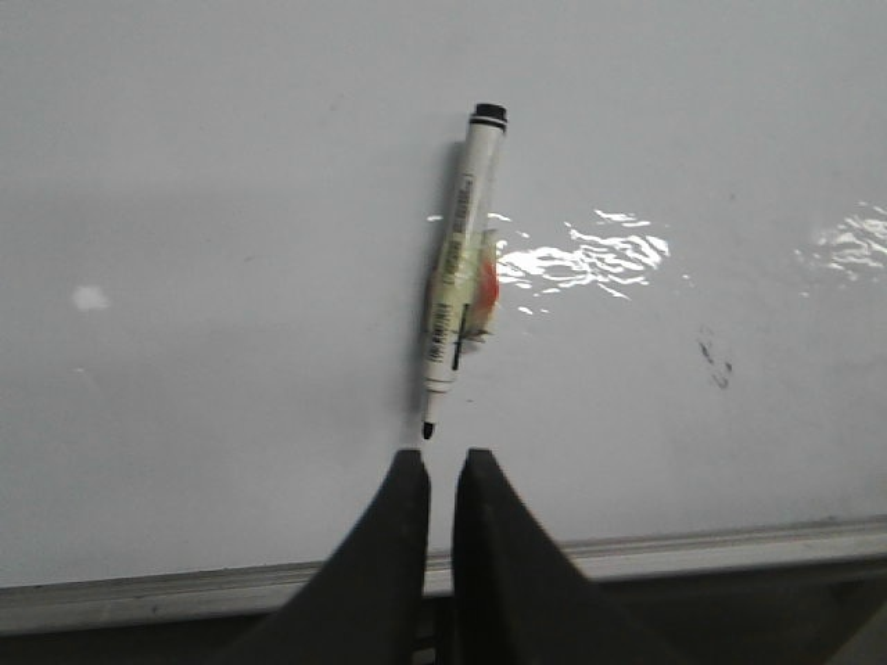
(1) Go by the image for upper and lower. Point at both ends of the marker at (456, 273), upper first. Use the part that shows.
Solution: (490, 103) and (424, 438)
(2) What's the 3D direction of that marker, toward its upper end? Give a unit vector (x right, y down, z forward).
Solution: [0.19, -0.97, -0.12]
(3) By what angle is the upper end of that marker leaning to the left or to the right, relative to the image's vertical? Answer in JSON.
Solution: {"direction": "right", "degrees": 11}
